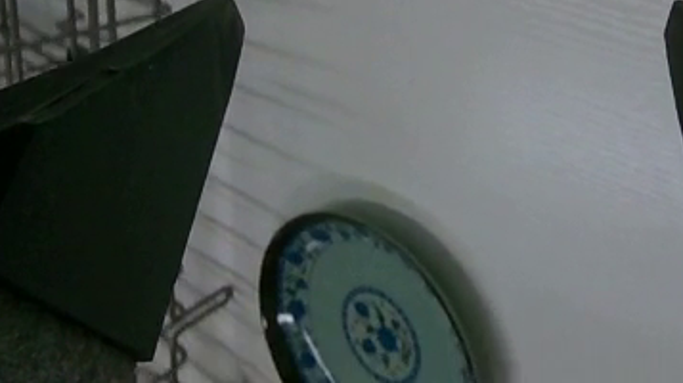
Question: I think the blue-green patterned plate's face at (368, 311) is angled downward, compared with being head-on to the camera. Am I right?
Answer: yes

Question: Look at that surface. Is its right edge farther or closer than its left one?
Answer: closer

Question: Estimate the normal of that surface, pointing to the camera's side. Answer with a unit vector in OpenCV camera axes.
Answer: (-0.67, 0.41, -0.62)

